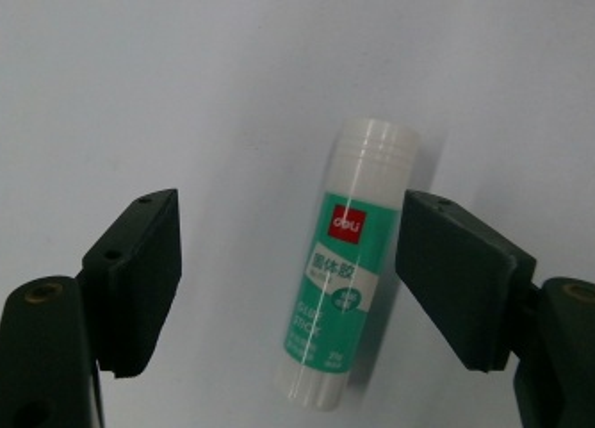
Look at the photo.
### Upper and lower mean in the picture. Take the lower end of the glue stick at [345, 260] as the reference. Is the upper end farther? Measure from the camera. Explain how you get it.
Ends: upper [382, 121]; lower [305, 406]
Axis, lower to upper (right, down, forward): x=0.25, y=-0.97, z=-0.07
Result: No.

